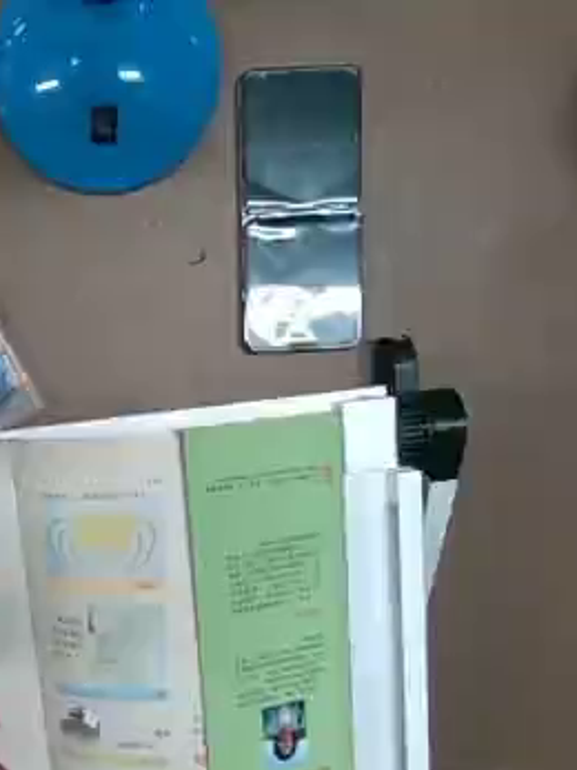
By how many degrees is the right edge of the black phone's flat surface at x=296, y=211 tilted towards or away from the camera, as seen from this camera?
13° away
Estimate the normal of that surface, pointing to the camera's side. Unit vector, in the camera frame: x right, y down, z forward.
[0.22, 0.06, -0.97]
